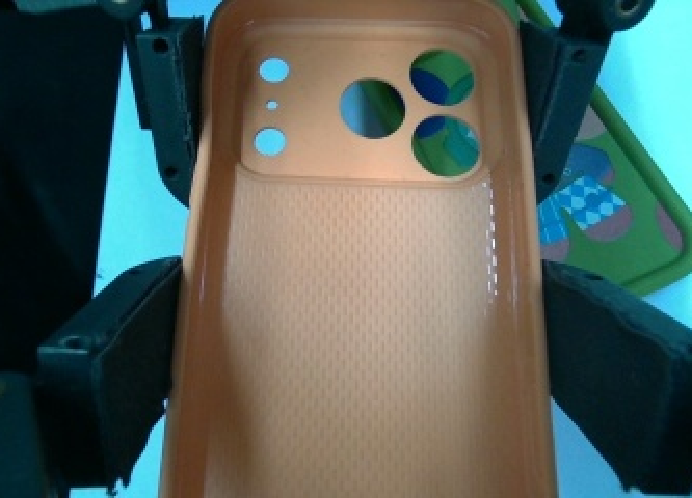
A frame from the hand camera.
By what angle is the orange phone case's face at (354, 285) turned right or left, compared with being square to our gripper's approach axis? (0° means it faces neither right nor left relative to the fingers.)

Left by 1 degree

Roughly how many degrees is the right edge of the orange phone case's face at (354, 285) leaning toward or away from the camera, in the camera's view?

Away from the camera by 5 degrees

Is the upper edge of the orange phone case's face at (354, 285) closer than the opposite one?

No

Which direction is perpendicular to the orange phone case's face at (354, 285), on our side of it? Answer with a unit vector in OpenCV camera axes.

(0.07, -0.28, -0.96)

